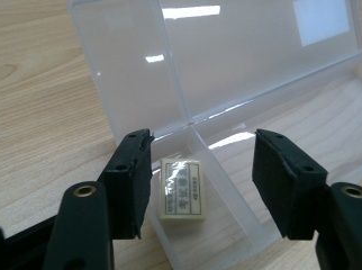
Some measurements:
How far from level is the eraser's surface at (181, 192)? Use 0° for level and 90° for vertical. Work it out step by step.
Normal (right, down, forward): (0.09, -0.54, -0.83)
Up: (0.12, -0.54, -0.83)
Result: 1 deg
